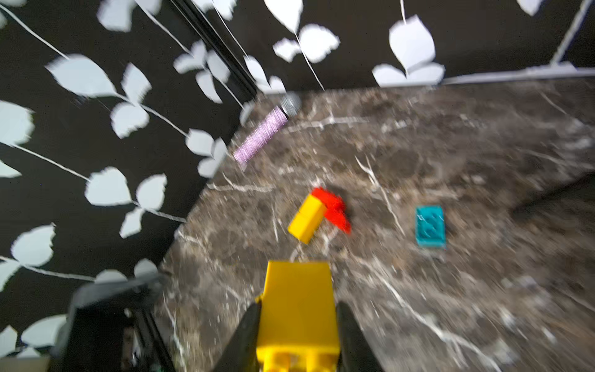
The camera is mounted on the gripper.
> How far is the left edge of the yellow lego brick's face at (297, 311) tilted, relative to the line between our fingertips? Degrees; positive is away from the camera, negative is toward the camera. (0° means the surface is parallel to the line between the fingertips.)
0
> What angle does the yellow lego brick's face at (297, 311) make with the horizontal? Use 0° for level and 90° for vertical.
42 degrees.
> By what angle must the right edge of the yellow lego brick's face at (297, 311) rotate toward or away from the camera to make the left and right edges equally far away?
Turn it toward the camera by 1 degree.
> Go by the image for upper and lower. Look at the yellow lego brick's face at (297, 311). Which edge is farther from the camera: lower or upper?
Upper.
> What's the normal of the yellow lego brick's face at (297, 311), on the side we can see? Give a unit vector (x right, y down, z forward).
x=0.01, y=-0.86, z=-0.50
